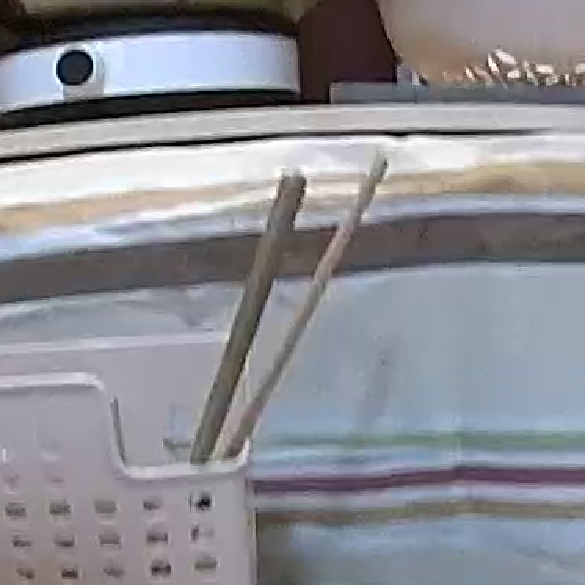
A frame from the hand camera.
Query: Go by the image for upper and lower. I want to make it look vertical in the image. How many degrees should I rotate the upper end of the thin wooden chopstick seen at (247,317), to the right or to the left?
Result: turn it to the left by 19 degrees
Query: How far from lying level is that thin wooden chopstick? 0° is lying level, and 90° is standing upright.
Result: 58 degrees
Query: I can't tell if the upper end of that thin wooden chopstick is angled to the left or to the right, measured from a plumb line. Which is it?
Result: to the right
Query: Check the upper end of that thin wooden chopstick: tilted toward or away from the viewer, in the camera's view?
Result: toward the viewer
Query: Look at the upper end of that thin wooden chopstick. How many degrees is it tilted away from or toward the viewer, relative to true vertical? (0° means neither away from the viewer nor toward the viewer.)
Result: toward the viewer by 26 degrees
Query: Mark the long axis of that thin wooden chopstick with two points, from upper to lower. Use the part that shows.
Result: (298,171) and (197,464)
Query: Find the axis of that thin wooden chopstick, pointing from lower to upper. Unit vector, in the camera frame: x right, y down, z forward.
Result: (0.29, -0.79, -0.54)
